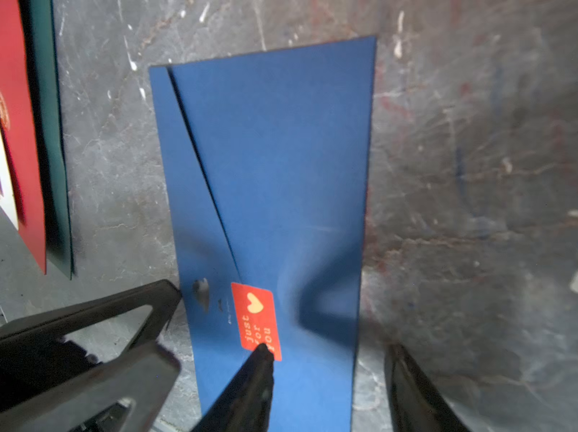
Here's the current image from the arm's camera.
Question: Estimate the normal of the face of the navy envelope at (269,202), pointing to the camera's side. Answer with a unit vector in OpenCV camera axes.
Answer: [-0.55, 0.25, -0.80]

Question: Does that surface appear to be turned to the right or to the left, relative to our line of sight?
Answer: left

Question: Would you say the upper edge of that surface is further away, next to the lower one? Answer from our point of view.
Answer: no

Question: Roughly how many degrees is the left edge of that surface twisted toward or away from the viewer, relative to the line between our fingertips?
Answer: 23 deg away

